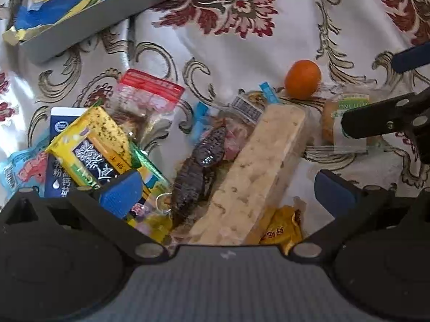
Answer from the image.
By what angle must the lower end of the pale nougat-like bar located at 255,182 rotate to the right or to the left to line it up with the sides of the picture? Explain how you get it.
Ends: lower 209,255; upper 298,106
Result: Turn it 31° right.

